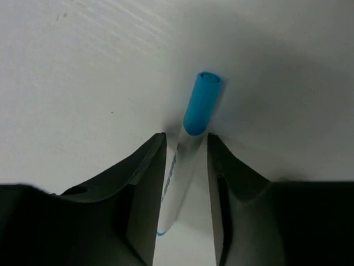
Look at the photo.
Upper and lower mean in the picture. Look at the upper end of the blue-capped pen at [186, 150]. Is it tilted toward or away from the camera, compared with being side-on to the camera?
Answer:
Toward
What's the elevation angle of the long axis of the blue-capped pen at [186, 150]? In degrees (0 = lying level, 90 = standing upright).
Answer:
3°
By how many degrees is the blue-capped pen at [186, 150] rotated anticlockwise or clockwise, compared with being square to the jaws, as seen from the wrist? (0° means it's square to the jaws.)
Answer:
Clockwise by 14°
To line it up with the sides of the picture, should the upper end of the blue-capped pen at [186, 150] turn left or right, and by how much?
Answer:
Turn it left by 16°
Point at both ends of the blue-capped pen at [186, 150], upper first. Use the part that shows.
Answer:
[209, 72] and [161, 236]
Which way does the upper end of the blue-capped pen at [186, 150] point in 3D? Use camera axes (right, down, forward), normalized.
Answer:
[0.18, -0.73, -0.66]
